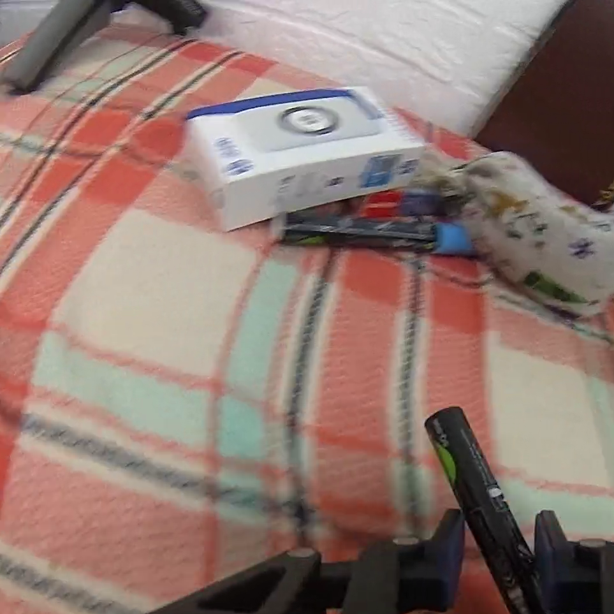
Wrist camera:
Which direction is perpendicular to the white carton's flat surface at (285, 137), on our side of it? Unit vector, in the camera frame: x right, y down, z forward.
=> (0.12, -0.60, -0.79)
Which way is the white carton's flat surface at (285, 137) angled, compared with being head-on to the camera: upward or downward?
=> Up
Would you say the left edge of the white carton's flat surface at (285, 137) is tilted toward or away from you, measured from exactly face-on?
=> Toward
